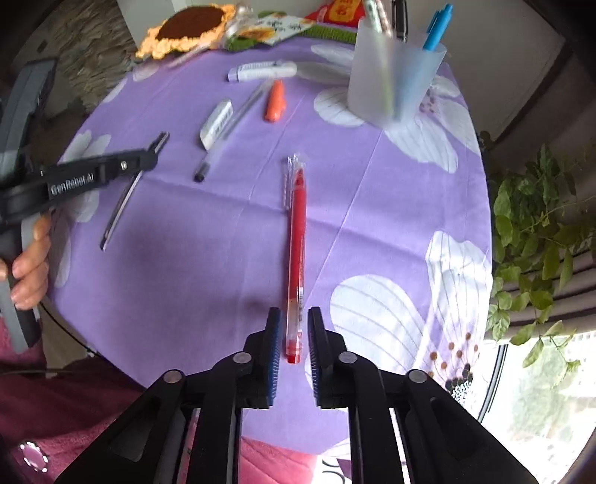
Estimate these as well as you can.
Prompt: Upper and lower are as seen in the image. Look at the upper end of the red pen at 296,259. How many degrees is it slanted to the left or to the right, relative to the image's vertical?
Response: Right by 2°

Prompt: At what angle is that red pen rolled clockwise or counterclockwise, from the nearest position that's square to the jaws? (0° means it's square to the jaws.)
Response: CW by 2°

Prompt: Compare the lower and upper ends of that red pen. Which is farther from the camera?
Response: Upper

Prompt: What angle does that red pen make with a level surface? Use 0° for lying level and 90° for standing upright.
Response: 1°

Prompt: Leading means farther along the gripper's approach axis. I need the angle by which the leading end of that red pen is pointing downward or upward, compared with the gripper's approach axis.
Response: Up by 61°

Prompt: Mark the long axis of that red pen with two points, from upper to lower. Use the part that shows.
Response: 299,155 and 293,363

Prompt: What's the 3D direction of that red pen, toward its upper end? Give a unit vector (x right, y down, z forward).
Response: x=0.03, y=-0.95, z=0.30

